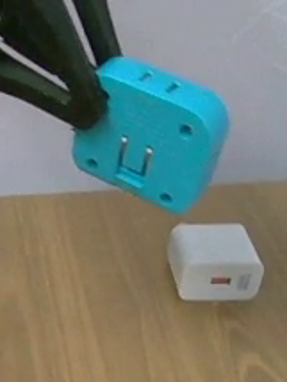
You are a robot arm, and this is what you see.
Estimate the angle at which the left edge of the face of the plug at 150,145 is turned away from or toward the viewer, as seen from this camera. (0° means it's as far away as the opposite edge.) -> away by 30 degrees
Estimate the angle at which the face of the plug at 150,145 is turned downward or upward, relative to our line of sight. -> down by 27 degrees
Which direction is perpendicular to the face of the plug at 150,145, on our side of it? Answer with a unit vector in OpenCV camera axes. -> [-0.46, 0.45, -0.77]
